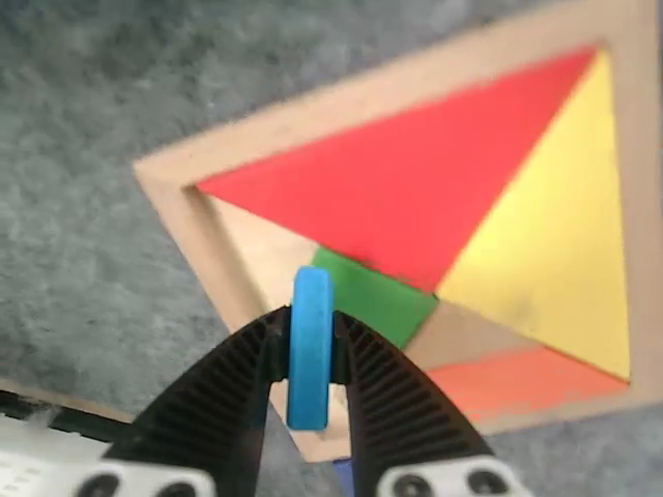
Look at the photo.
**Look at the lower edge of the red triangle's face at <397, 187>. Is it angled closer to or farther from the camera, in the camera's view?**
Farther.

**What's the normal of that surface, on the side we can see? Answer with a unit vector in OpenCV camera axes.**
[-0.05, 0.49, -0.87]

